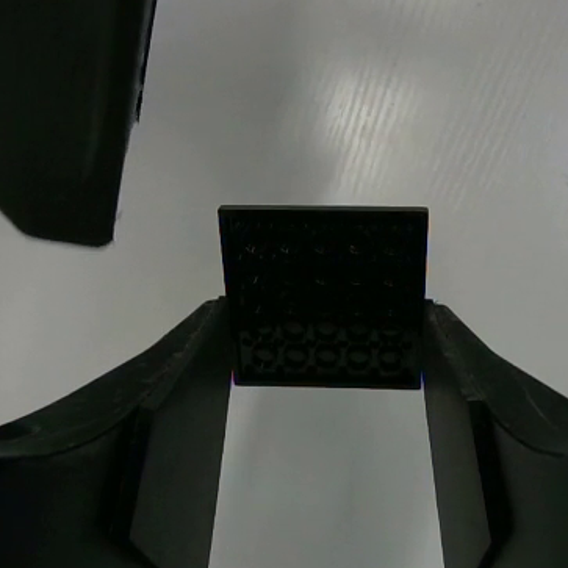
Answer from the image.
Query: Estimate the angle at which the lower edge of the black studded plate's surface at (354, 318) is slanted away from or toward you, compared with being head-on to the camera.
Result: Away from me by 29 degrees
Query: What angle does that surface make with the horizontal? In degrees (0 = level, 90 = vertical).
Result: 19 degrees
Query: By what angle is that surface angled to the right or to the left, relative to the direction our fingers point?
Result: To the left by 3 degrees
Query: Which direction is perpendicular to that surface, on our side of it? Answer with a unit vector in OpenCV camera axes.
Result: [-0.14, 0.43, -0.89]
